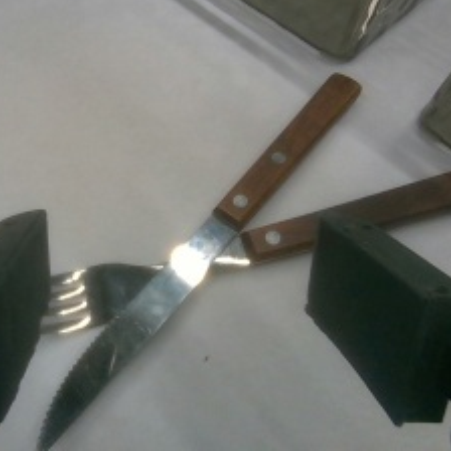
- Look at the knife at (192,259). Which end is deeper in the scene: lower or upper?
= upper
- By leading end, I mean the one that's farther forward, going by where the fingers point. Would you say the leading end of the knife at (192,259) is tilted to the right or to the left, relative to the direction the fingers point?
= right
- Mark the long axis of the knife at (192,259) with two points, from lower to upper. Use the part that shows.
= (32,441) and (351,78)
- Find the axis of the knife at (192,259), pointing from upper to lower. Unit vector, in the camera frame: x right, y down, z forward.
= x=-0.61, y=0.70, z=-0.37
